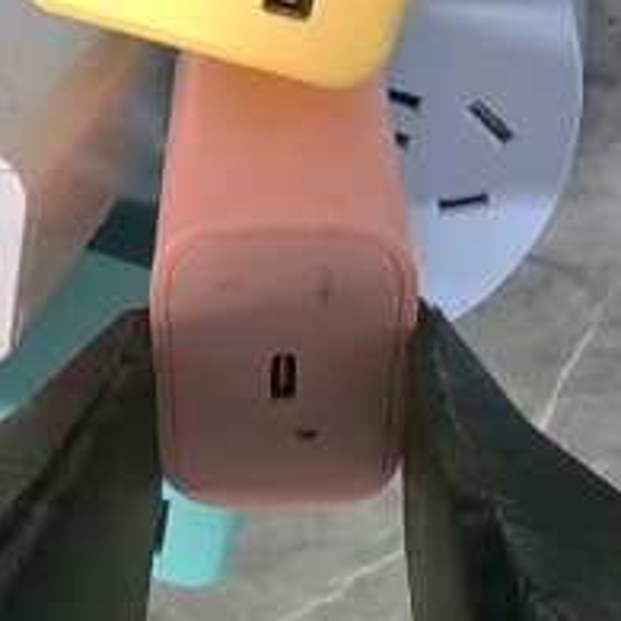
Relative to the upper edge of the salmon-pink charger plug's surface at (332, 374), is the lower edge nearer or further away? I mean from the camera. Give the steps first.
Normal (right, down, forward): [0.02, 0.62, -0.78]
Result: further away
